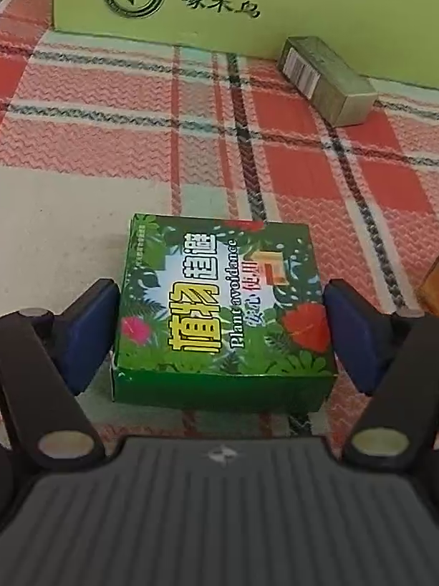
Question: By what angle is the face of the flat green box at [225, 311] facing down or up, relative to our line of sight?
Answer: Up by 34°

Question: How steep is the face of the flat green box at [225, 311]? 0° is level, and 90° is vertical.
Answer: 4°

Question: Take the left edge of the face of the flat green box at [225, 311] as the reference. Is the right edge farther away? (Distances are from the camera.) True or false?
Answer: True

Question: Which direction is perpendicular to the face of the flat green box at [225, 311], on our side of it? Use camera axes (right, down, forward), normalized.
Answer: [0.13, -0.59, -0.80]

